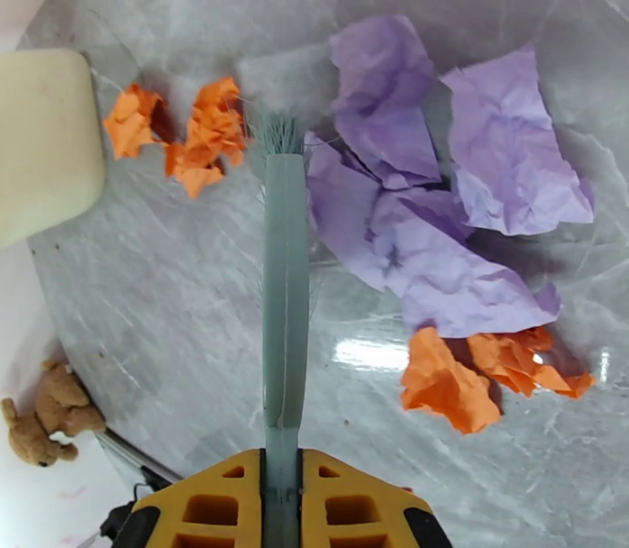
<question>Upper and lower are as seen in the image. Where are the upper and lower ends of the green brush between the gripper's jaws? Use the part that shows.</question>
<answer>x=289, y=113 and x=279, y=547</answer>
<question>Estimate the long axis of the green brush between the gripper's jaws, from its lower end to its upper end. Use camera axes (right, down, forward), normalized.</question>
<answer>[0.01, -1.00, 0.09]</answer>
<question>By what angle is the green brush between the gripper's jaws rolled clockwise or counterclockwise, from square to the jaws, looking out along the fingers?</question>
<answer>2 degrees clockwise</answer>
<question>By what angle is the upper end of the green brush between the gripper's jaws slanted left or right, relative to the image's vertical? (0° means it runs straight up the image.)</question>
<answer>1 degree right</answer>
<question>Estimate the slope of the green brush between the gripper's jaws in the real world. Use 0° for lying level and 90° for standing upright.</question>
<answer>25 degrees</answer>
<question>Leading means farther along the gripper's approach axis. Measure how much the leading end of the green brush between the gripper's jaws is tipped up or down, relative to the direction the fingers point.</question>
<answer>58 degrees up</answer>
